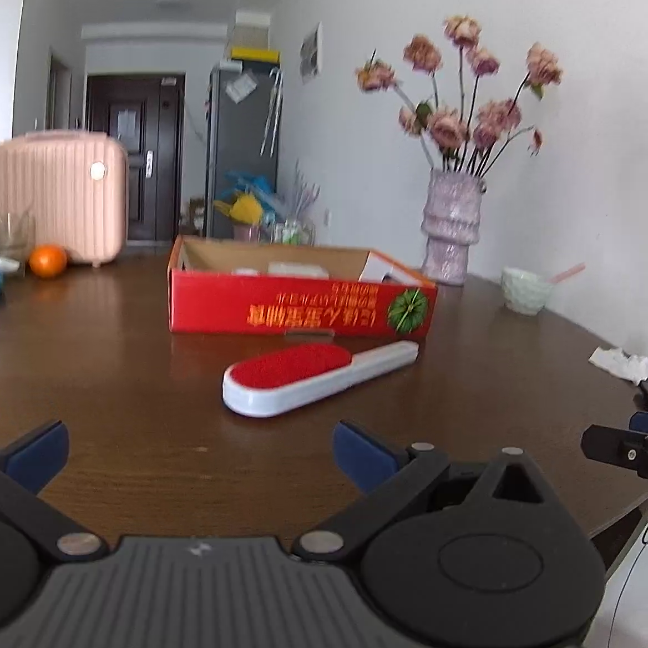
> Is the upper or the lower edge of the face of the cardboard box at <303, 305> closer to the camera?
Upper
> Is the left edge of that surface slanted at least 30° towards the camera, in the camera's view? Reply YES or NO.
NO
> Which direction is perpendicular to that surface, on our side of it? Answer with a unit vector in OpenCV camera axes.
(0.28, 0.39, -0.88)
